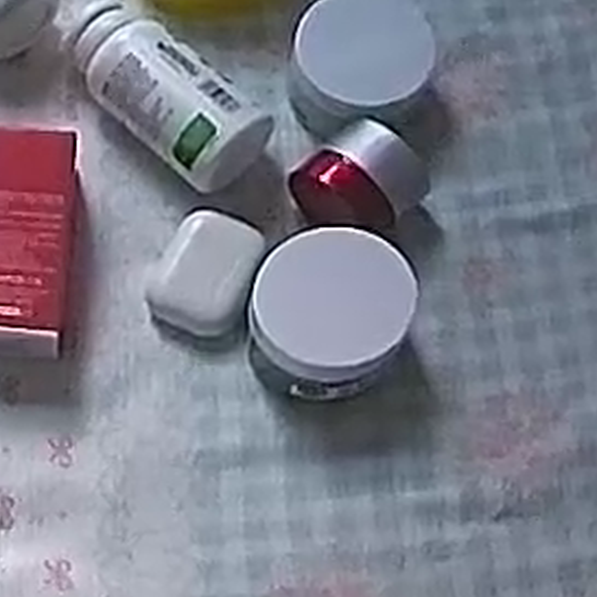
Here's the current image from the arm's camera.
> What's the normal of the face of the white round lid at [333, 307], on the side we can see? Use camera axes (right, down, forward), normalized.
[0.08, -0.38, -0.92]
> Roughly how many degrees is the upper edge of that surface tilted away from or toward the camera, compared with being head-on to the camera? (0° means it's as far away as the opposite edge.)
Away by 22°
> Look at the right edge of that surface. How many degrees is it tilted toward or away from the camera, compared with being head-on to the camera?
Away by 6°
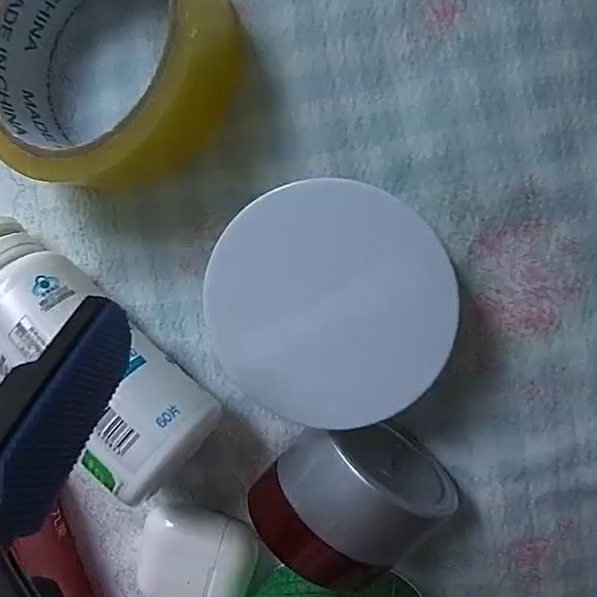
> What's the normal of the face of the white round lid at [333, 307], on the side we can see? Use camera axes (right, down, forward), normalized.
[-0.15, 0.10, -0.98]
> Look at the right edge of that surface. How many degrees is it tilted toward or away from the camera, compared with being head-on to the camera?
Toward by 5°
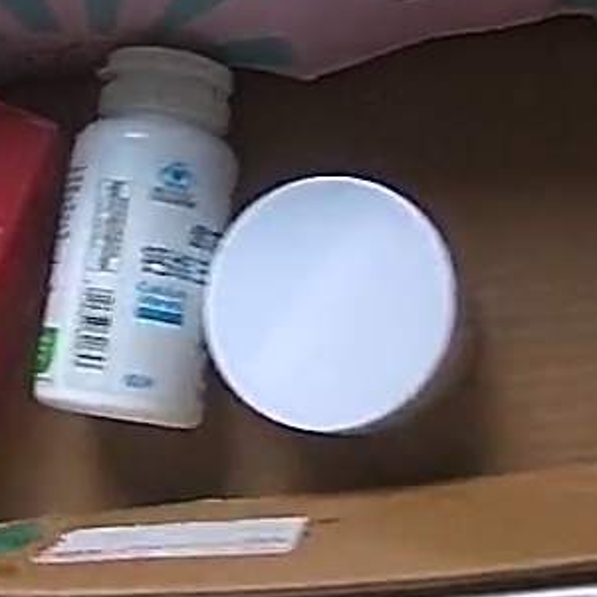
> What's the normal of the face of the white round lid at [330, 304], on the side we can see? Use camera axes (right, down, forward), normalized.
[-0.28, -0.14, -0.95]
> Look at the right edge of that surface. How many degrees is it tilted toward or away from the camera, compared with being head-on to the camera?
Toward by 15°
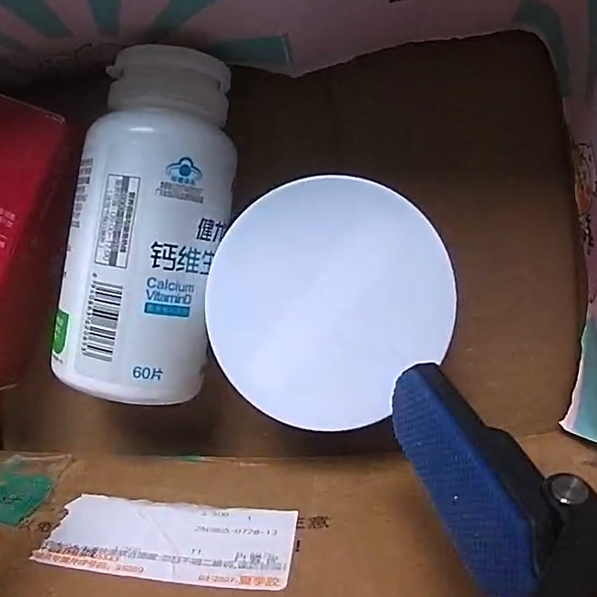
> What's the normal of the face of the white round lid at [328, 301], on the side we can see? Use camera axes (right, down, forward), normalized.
[-0.15, 0.06, -0.99]
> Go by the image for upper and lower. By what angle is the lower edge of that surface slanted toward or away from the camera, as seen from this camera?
Away by 4°
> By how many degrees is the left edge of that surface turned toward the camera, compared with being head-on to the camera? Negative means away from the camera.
-6
